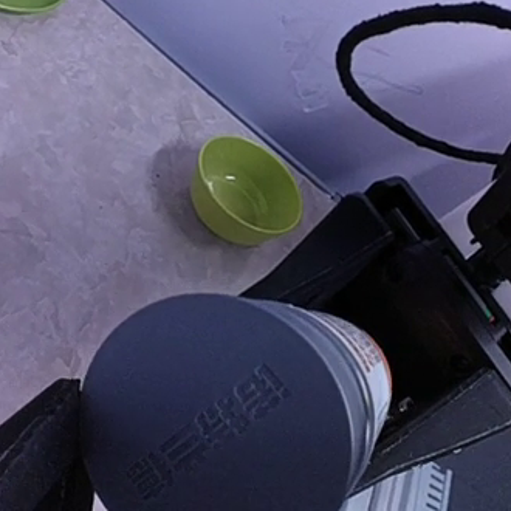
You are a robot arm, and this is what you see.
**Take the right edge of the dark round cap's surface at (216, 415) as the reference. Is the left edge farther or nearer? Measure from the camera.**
Farther

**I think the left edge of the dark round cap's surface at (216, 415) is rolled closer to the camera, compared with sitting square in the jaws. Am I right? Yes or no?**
No

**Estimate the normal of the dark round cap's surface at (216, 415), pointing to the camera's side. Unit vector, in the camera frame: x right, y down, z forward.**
(-0.30, -0.14, -0.94)

